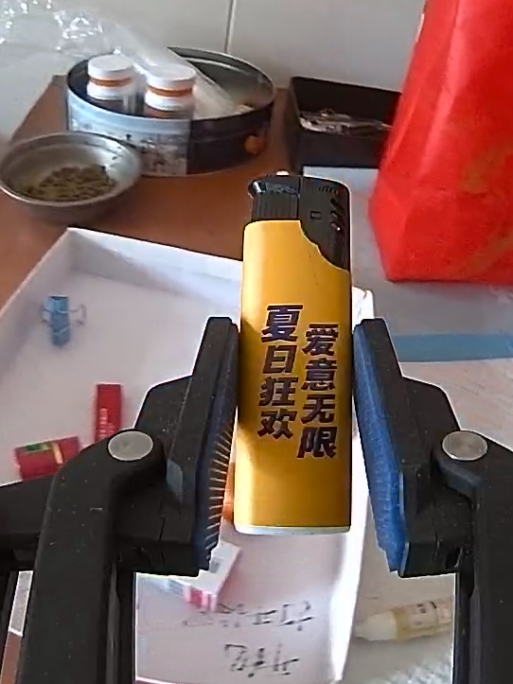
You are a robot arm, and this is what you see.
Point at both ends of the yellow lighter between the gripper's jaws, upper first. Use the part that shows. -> [295, 174] and [296, 533]
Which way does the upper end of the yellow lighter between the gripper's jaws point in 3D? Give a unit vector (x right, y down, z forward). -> [0.02, -0.98, 0.21]
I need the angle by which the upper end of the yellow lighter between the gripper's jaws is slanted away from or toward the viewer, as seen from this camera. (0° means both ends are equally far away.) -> Away by 12°.
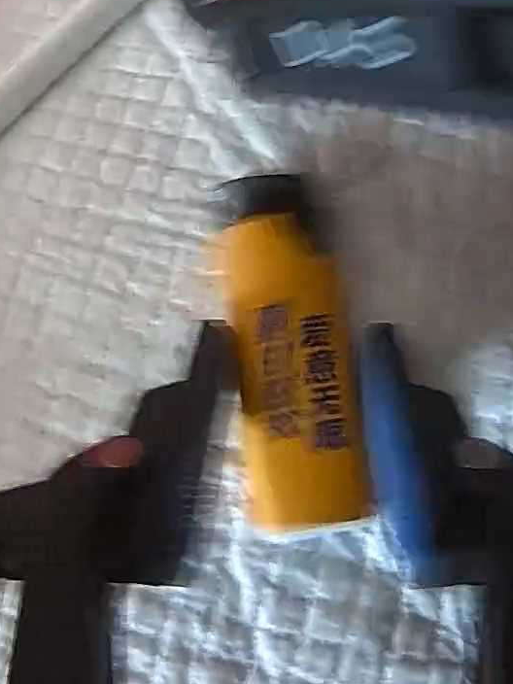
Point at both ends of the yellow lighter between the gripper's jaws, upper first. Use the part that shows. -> [269, 173] and [316, 529]
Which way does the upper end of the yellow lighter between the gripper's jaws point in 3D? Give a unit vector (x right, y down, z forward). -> [-0.10, -0.96, 0.26]
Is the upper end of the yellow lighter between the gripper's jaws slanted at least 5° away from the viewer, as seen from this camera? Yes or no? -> Yes.
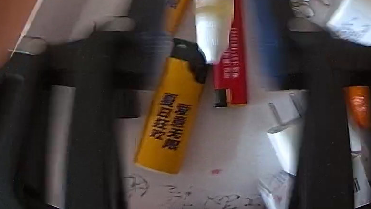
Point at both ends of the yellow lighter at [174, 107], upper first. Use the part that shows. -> [192, 42] and [155, 170]
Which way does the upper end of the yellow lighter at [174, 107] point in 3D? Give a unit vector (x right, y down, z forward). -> [0.26, -0.97, -0.02]
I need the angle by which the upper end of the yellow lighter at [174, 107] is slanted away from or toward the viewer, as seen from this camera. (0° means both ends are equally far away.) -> Toward by 2°.
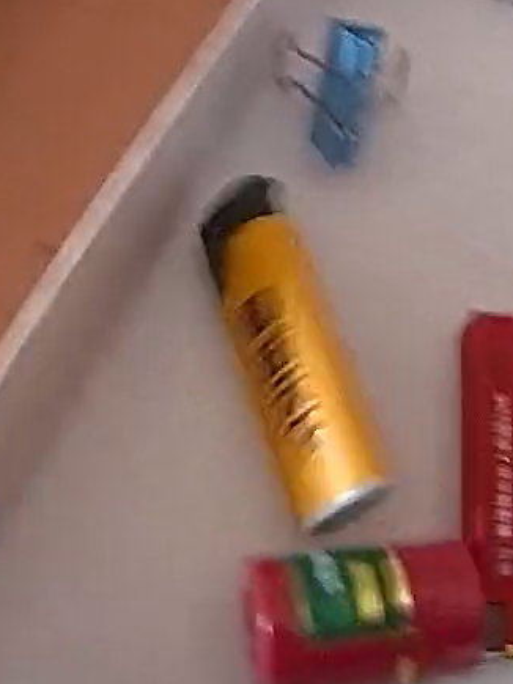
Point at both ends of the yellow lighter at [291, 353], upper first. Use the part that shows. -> [233, 180] and [351, 524]
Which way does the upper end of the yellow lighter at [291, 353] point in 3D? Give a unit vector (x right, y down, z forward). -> [-0.27, -0.85, 0.45]
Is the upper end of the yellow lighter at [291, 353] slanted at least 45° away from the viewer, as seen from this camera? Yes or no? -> No.
